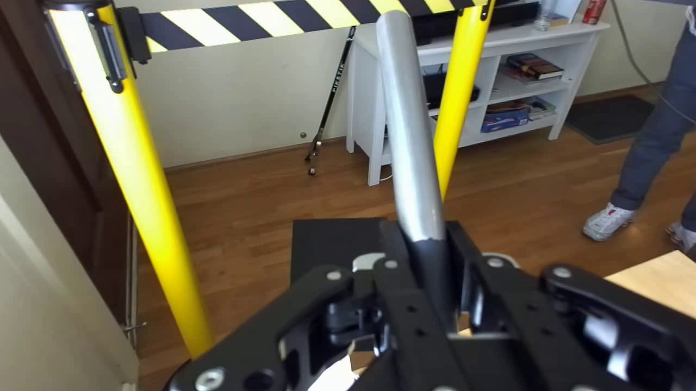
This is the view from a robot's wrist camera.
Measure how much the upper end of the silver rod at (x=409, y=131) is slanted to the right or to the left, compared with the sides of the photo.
8° to the left

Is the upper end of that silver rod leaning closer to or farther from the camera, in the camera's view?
farther from the camera

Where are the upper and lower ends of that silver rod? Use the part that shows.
(x=392, y=11) and (x=424, y=241)

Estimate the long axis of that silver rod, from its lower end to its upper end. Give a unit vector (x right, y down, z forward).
x=-0.08, y=-0.95, z=0.31

